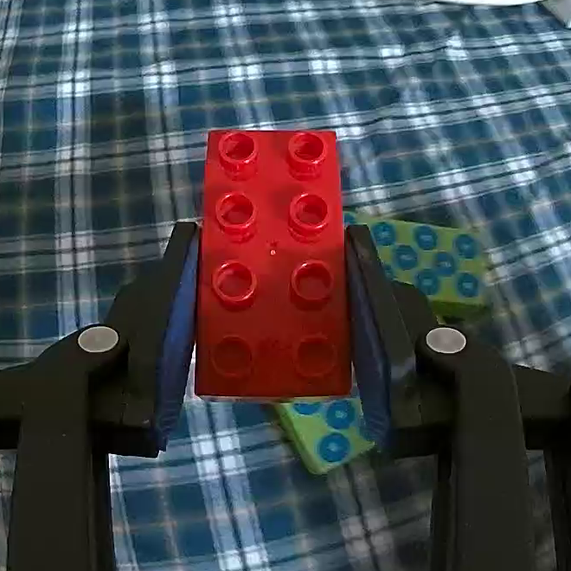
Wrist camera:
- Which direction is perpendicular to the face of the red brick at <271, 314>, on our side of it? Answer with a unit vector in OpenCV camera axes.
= [0.05, -0.19, -0.98]
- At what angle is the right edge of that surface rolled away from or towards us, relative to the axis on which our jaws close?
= 1 deg away from us.
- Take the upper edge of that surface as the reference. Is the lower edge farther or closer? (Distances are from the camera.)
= Closer.
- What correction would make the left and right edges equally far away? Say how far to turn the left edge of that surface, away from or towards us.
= Turn it 2 deg away from us.
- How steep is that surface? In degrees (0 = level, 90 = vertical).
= 11 deg.
